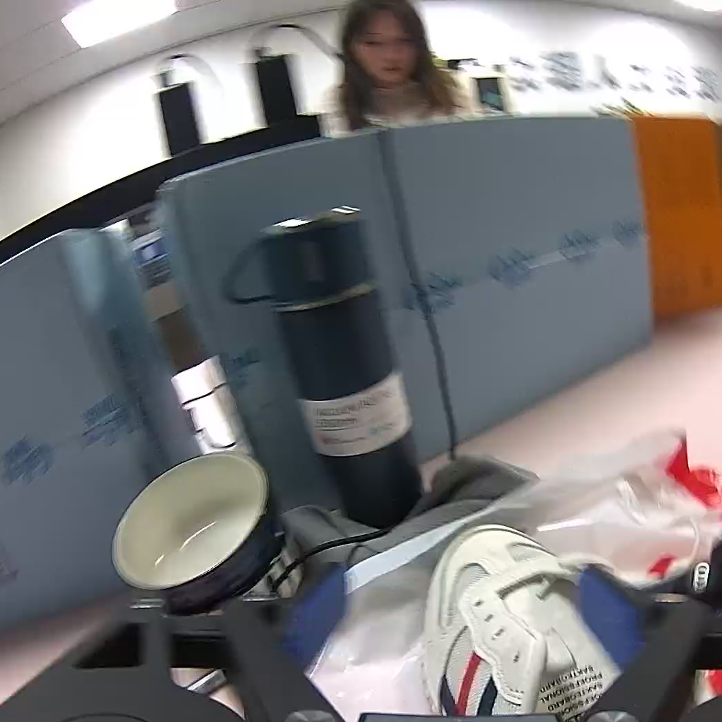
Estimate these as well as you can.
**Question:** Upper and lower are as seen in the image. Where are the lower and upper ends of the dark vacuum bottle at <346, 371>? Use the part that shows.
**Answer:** <389, 527> and <309, 215>

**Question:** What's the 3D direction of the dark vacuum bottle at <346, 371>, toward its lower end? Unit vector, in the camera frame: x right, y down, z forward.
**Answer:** [0.23, 0.93, 0.28]

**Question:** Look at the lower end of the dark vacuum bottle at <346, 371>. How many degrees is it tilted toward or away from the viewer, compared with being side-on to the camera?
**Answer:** 19 degrees away.

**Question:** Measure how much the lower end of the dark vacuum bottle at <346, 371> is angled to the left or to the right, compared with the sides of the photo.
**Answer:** 14 degrees right.

